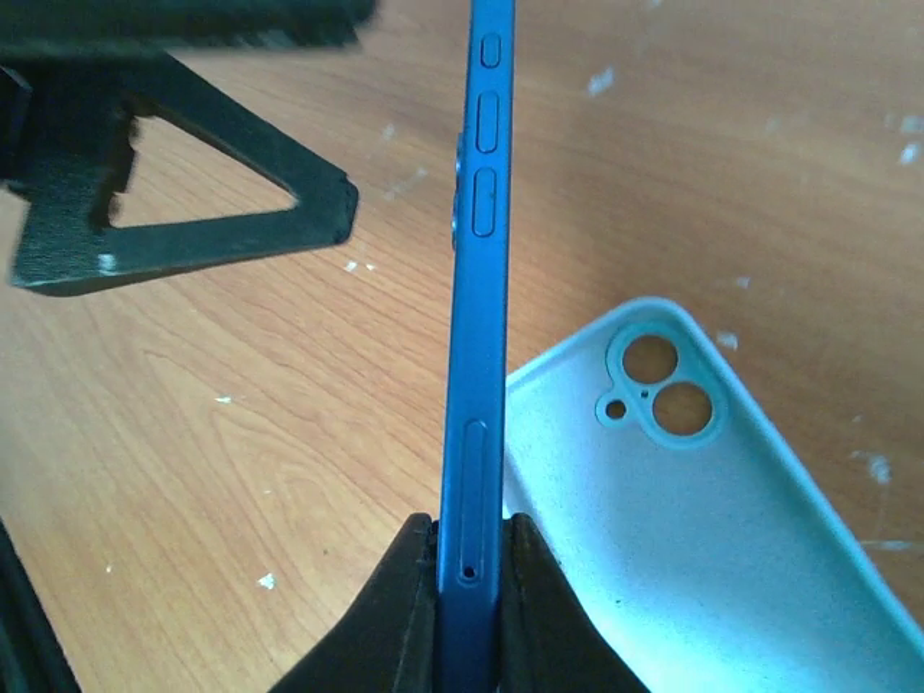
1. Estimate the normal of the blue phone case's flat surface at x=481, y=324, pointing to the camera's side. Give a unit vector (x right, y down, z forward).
(0.00, -0.31, -0.95)
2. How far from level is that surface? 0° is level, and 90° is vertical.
26°
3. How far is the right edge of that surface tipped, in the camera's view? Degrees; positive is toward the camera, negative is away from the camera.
-2
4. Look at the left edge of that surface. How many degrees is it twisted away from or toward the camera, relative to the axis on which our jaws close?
1° toward
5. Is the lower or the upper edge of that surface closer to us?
lower
